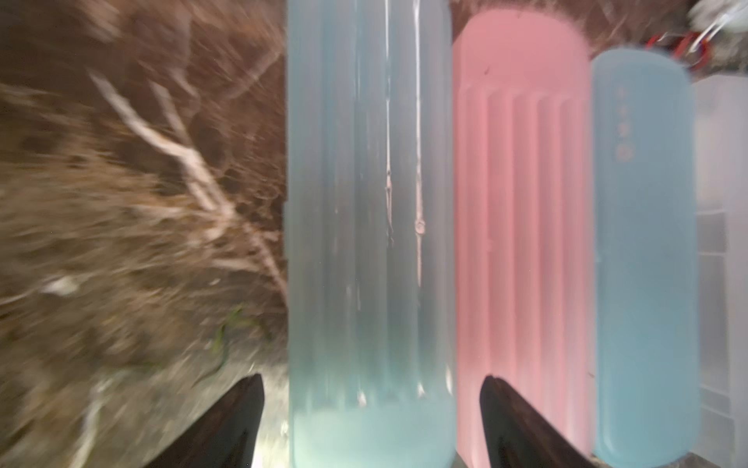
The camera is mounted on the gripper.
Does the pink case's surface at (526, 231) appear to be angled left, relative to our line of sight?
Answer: no
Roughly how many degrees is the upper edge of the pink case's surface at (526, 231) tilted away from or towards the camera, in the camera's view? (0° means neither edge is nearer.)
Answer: 4° away from the camera
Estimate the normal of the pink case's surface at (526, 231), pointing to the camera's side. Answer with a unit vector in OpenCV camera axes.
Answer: (0.20, -0.05, -0.98)
